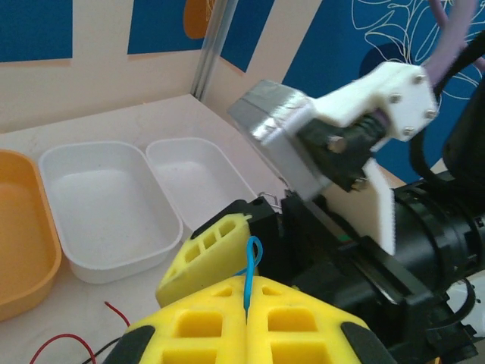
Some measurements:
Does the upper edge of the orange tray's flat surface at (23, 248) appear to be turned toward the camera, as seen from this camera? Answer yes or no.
no

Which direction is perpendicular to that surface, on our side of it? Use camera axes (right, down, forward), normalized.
[0.34, -0.70, -0.63]

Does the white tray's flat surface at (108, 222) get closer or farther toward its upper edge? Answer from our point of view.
farther

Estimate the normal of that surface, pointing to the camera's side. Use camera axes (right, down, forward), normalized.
[0.36, -0.69, -0.62]

